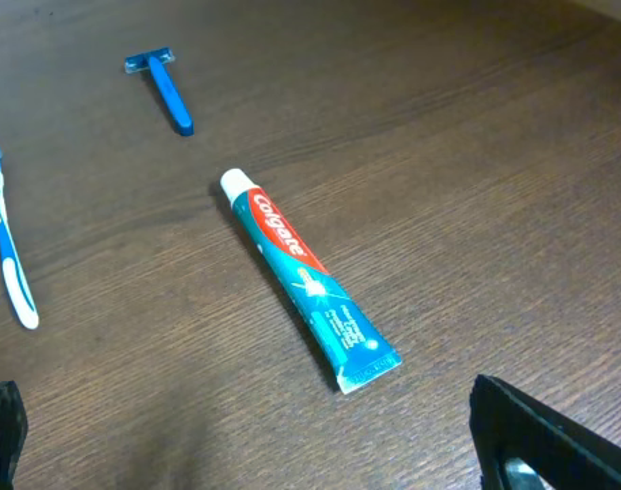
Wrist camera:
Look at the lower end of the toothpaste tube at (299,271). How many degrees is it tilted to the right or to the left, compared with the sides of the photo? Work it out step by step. Ends: lower (380,377); upper (225,173)
Result: Right by 37 deg.
